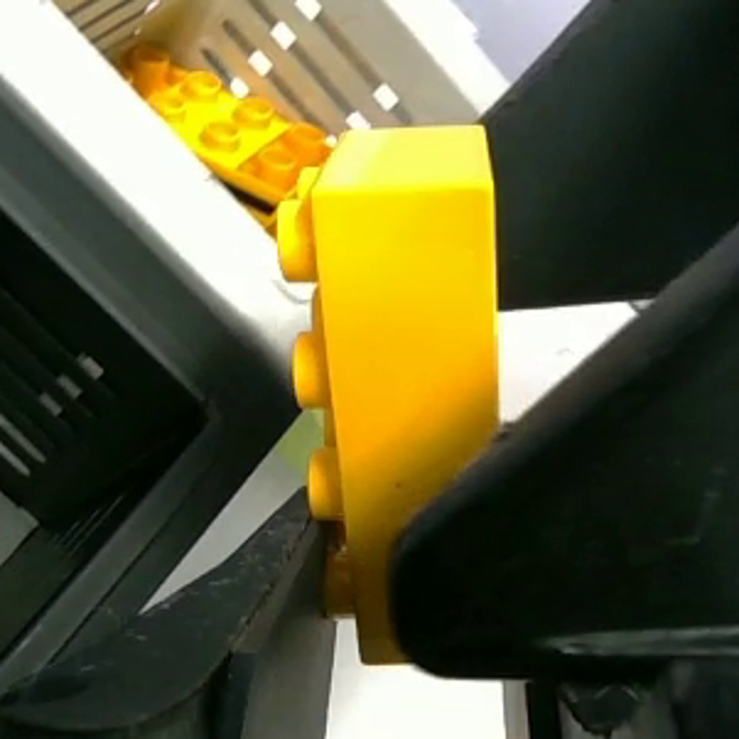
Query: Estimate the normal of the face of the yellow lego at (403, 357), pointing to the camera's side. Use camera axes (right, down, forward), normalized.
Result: [-0.09, 0.40, -0.91]
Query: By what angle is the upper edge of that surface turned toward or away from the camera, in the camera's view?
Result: Toward the camera by 23°
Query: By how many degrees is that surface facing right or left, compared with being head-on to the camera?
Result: Left by 3°
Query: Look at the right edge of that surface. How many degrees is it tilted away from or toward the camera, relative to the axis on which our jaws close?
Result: 0°
